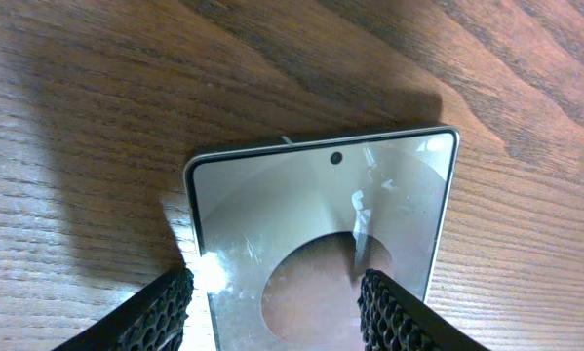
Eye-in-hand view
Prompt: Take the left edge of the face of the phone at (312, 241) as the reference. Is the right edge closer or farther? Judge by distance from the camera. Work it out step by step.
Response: Normal (right, down, forward): (0.26, 0.39, -0.88)
Result: farther

